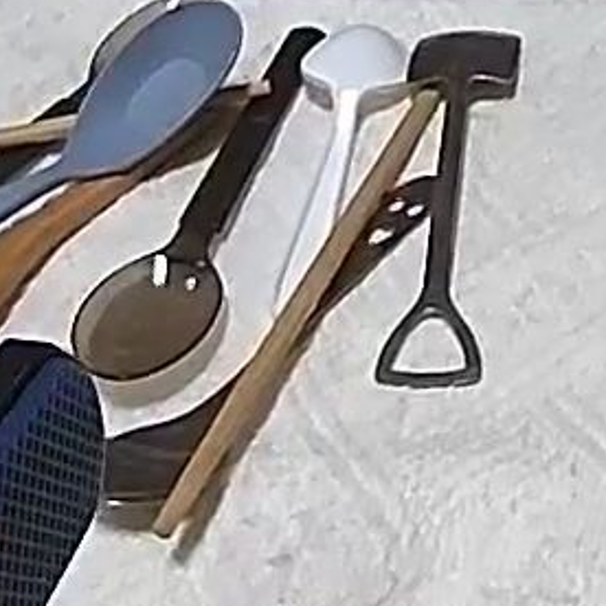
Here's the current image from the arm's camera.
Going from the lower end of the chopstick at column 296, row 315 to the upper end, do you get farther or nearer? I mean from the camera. farther
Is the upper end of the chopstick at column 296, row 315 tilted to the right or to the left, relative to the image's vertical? right
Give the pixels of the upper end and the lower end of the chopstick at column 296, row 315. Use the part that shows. column 433, row 92 and column 164, row 538
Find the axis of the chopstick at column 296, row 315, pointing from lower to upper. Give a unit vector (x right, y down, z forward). [0.40, -0.65, 0.65]
